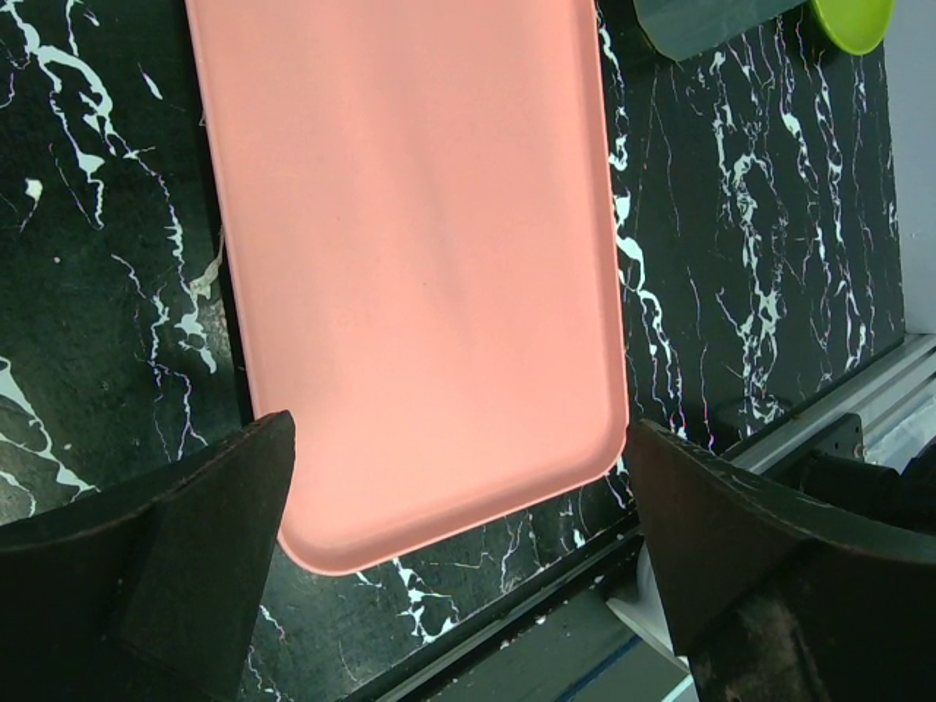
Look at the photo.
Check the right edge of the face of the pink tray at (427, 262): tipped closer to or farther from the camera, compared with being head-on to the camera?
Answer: Farther
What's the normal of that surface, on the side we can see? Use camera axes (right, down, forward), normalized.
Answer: x=0.53, y=0.04, z=-0.84
